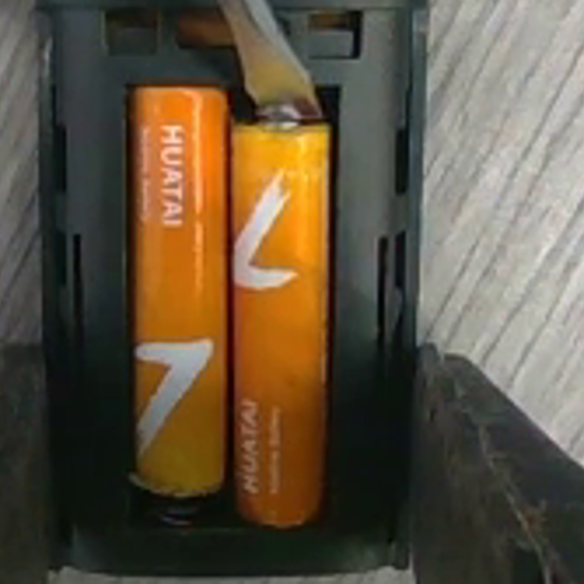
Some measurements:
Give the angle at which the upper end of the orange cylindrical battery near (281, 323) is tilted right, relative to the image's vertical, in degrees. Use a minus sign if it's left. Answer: 1
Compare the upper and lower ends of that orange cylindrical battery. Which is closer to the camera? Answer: upper
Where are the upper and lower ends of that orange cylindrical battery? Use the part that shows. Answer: (285, 124) and (276, 526)
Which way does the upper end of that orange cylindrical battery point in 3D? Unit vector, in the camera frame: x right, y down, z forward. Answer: x=0.02, y=-0.98, z=-0.20
